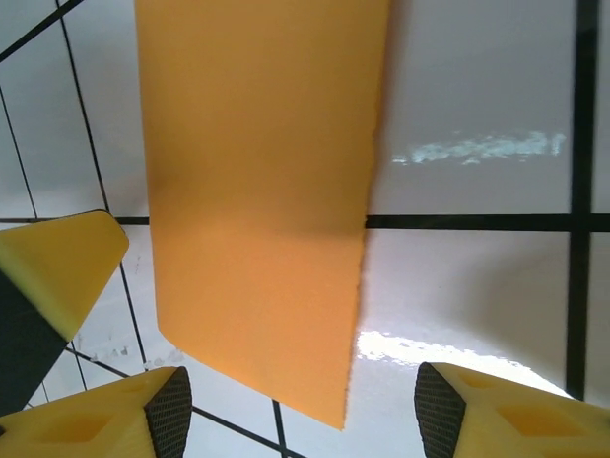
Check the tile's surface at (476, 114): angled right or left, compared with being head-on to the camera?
Left
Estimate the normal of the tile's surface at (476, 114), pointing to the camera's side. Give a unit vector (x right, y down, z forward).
[-0.57, 0.23, -0.78]
